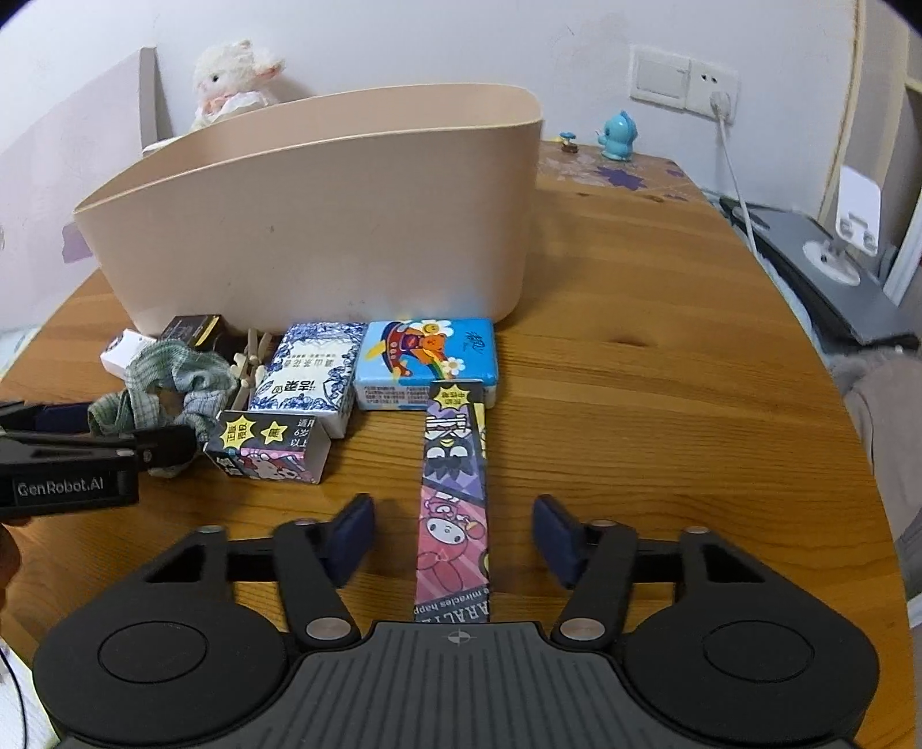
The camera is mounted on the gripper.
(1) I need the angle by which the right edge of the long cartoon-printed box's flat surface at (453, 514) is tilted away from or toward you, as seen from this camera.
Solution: 0°
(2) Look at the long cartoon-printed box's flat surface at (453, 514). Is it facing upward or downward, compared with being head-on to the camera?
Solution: upward
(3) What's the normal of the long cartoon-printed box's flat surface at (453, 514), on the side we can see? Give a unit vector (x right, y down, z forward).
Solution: [0.02, -0.71, -0.70]
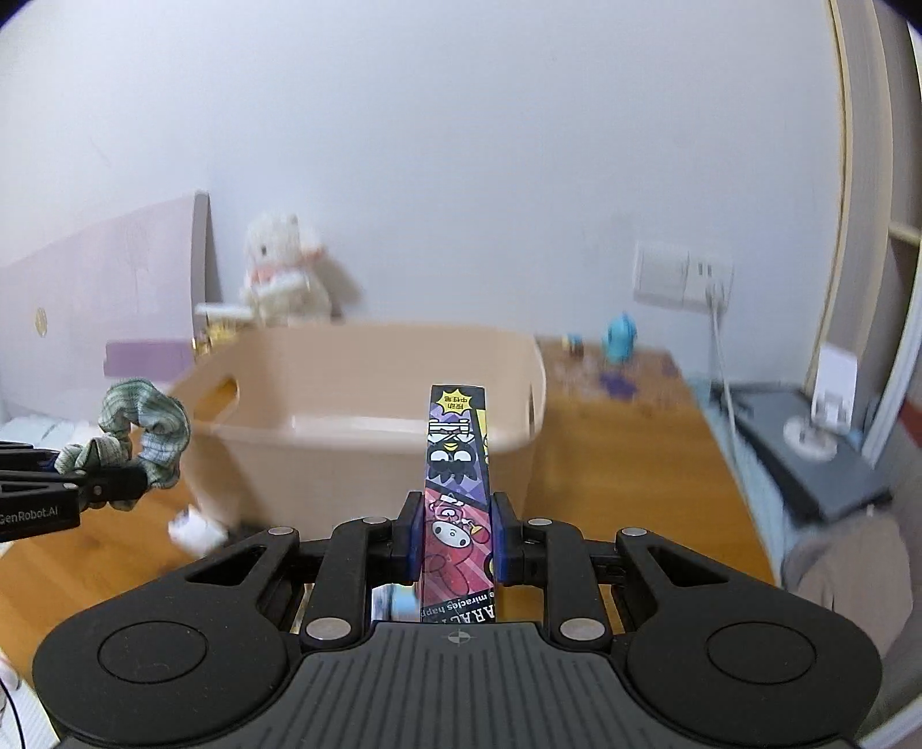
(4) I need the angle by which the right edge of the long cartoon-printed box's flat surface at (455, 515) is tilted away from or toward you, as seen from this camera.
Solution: 0°
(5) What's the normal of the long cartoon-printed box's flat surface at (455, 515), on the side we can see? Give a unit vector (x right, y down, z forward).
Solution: [0.01, -0.81, -0.59]
